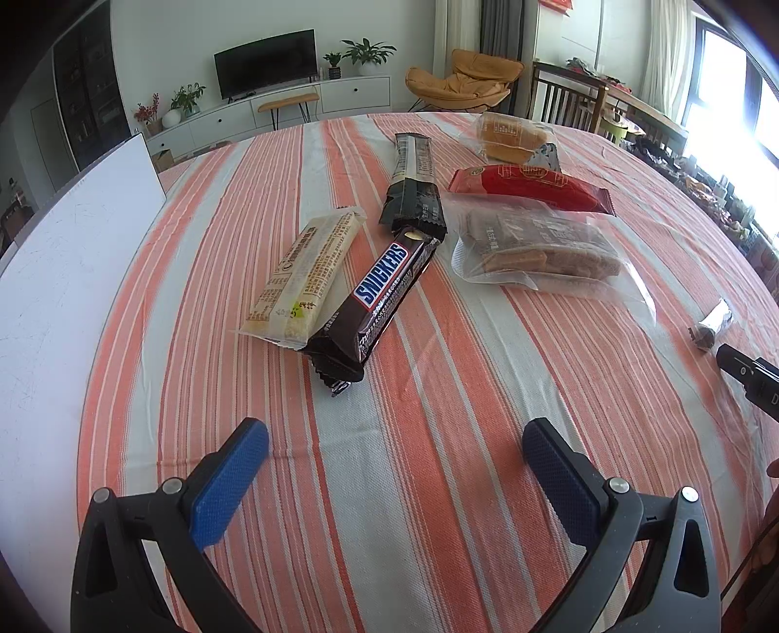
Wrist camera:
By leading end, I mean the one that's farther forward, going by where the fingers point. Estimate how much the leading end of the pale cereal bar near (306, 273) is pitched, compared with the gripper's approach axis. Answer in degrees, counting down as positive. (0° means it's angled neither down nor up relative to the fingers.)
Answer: -42
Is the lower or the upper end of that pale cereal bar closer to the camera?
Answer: lower
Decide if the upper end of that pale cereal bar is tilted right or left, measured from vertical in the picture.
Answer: right
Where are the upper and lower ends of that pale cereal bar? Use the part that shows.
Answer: (349, 201) and (268, 348)
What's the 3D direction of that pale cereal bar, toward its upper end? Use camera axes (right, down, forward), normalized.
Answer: x=0.23, y=-0.78, z=0.58
